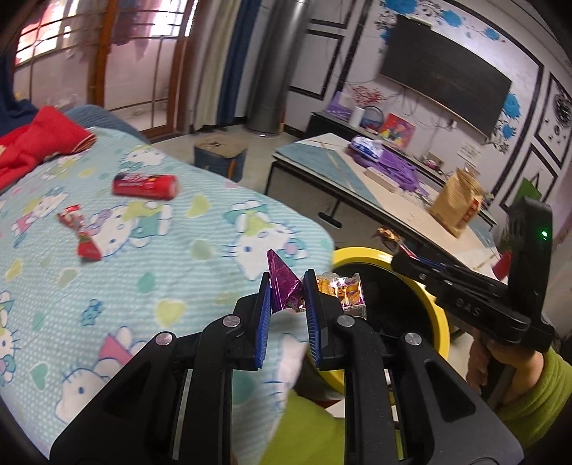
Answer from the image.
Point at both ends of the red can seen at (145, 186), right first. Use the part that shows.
(178, 189) and (112, 184)
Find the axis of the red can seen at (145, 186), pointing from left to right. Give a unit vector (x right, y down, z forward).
[0.96, 0.09, 0.28]
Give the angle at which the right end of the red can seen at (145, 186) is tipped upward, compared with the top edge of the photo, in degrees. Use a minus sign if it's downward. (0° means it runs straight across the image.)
-4
